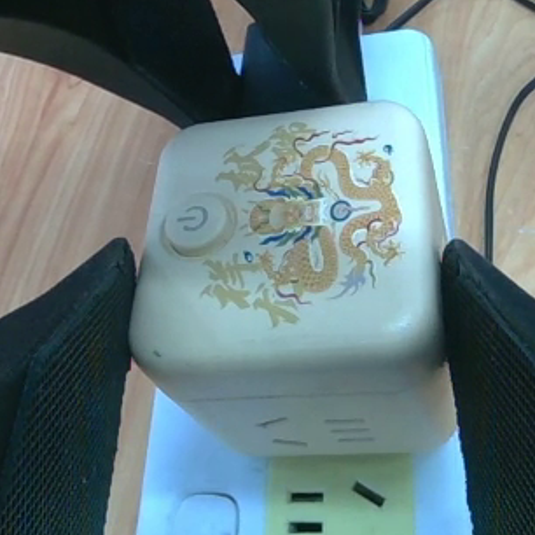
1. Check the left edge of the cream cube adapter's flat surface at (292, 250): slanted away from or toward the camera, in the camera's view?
away from the camera
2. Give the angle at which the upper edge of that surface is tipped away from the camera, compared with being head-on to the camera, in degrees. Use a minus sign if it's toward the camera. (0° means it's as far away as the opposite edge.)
29
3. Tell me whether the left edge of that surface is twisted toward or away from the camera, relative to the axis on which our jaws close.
away from the camera
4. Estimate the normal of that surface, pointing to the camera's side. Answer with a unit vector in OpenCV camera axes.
x=-0.27, y=-0.45, z=-0.85
